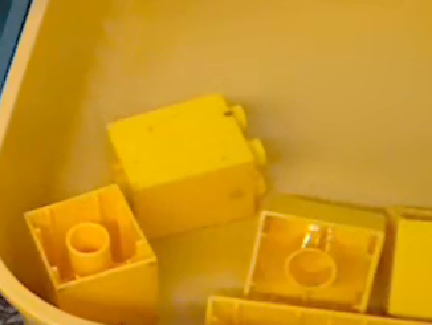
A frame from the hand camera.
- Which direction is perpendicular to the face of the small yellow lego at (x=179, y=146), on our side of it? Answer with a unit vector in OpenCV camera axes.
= x=0.01, y=-0.61, z=-0.79
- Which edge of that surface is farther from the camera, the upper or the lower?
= the upper edge
